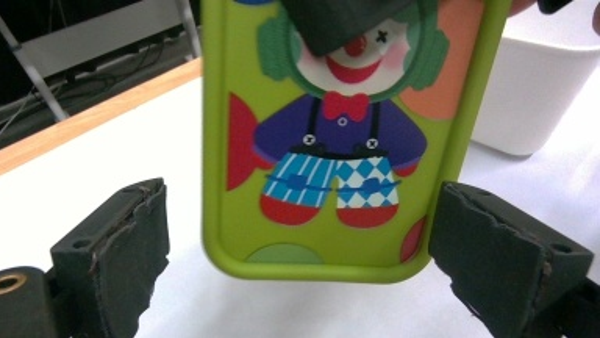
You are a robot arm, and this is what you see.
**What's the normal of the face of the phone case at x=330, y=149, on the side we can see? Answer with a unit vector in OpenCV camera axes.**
x=0.15, y=0.32, z=-0.94

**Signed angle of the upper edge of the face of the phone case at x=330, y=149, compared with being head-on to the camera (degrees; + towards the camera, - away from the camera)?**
16

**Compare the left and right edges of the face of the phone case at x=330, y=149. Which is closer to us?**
the left edge

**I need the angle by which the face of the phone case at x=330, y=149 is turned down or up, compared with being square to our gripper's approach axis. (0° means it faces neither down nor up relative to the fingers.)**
4 deg down

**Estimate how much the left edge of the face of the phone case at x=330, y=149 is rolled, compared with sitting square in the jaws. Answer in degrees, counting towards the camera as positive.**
4

